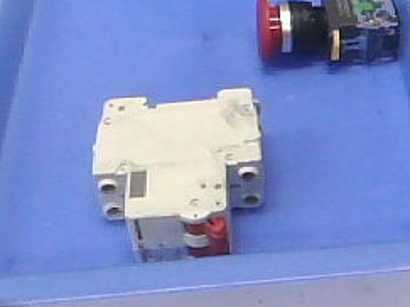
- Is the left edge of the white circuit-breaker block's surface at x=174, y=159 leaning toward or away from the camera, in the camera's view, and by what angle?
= away by 8°
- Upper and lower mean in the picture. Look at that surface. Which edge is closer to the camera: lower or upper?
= lower
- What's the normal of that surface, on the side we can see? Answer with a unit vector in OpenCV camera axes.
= [-0.08, -0.60, -0.80]
